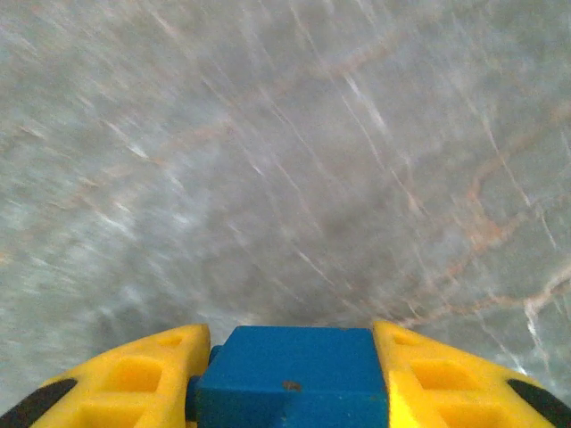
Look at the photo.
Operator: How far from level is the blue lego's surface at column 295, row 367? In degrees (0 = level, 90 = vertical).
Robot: 83°.
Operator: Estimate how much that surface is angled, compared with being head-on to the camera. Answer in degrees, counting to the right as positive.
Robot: 5
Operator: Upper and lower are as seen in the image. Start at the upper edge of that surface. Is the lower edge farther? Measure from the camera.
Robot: No.
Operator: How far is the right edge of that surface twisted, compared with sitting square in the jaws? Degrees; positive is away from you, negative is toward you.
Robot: 2
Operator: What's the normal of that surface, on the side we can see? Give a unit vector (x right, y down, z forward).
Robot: x=0.04, y=-0.99, z=-0.14
